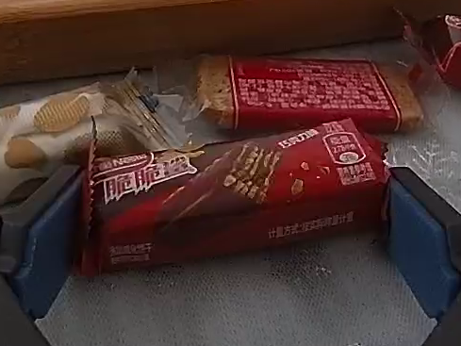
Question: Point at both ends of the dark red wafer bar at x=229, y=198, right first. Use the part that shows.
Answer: x=387, y=171 and x=69, y=219

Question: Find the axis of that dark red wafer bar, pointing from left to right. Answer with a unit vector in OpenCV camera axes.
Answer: [0.98, -0.15, 0.14]

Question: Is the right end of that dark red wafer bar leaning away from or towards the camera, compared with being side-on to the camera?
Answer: away

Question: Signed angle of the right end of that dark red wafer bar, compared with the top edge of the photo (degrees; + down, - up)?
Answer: -9

